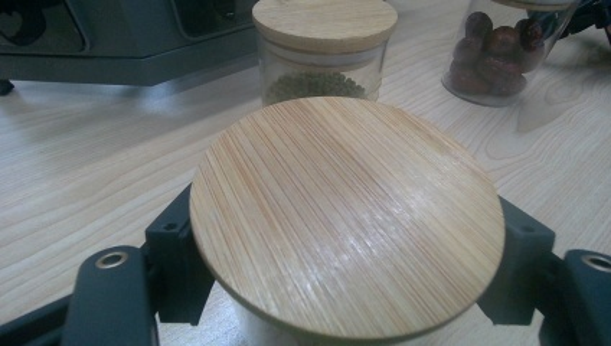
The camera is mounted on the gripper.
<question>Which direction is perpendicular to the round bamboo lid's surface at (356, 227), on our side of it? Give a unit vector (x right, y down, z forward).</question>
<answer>x=0.01, y=-0.69, z=-0.73</answer>
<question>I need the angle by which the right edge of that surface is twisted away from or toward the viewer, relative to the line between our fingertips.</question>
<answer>0 deg</answer>
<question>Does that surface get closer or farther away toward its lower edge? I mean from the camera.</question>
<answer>Closer</answer>
